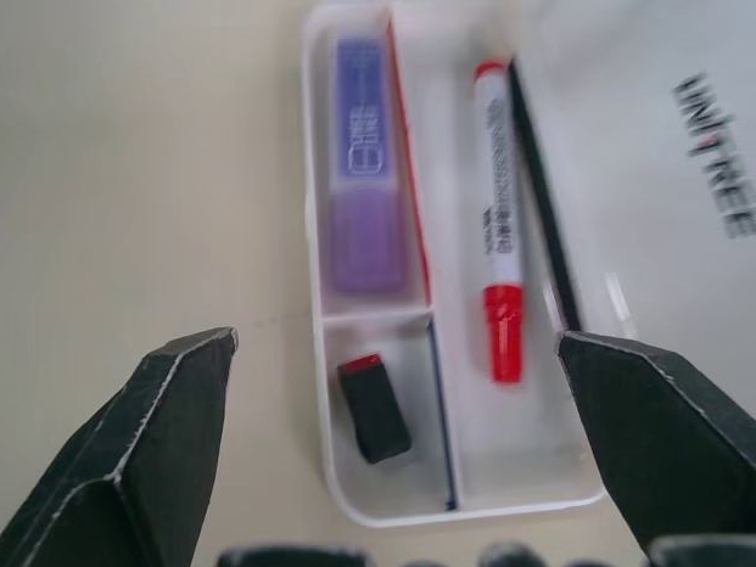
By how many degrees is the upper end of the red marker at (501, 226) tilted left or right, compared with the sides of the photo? 3 deg left
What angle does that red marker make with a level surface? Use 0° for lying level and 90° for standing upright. 0 deg
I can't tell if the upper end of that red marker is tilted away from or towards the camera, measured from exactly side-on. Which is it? away
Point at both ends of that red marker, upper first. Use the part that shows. (492, 60) and (508, 382)
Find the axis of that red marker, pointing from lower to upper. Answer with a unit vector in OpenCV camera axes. (0.04, -0.94, 0.34)
